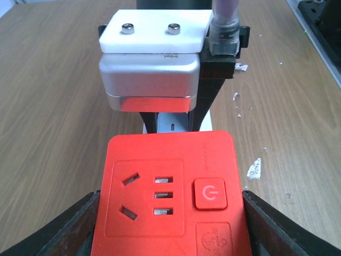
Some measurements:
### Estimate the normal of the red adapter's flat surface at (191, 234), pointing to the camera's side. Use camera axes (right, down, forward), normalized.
x=-0.06, y=-0.48, z=-0.88

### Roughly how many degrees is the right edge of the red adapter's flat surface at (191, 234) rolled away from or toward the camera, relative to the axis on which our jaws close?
3° toward the camera

